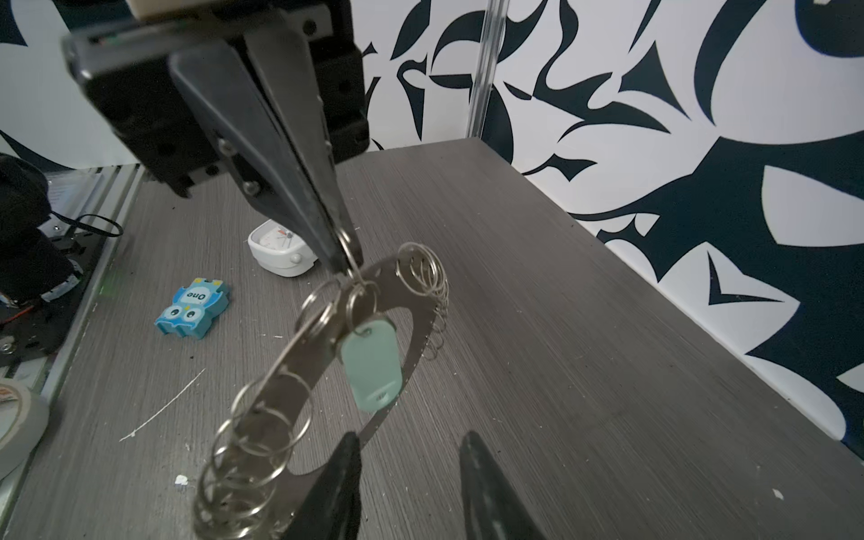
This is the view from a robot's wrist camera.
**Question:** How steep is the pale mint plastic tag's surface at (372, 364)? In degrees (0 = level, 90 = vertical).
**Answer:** 67 deg.

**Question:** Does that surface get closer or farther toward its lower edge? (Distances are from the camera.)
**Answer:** Farther.

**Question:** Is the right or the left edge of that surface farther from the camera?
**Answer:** The right edge.

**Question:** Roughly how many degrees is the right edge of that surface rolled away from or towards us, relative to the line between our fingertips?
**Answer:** 29 deg away from us.

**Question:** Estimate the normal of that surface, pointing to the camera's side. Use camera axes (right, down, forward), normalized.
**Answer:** x=0.55, y=0.30, z=-0.78

